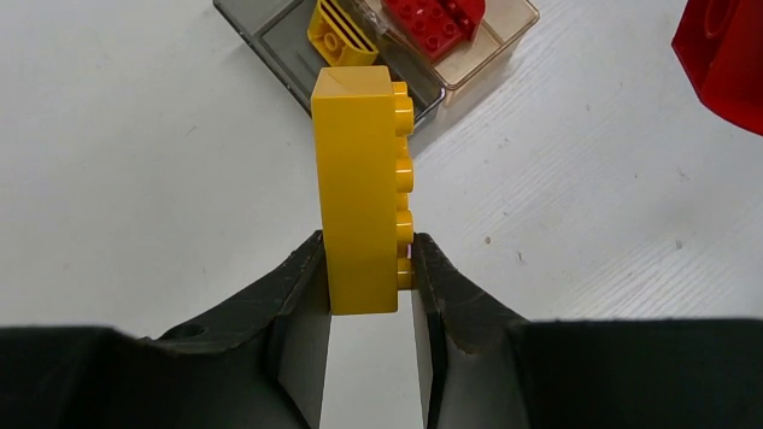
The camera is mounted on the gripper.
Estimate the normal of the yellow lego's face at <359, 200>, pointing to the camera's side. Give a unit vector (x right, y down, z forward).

[-0.03, 0.47, -0.88]

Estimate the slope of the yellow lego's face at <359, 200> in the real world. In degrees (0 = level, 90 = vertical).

29°.

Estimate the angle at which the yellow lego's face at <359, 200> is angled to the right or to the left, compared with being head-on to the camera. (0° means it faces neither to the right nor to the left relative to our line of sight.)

4° to the left.

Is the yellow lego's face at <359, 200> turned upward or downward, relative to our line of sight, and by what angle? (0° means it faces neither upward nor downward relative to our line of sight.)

26° downward.

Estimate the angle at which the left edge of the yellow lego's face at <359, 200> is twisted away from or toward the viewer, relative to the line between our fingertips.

1° away from the viewer.

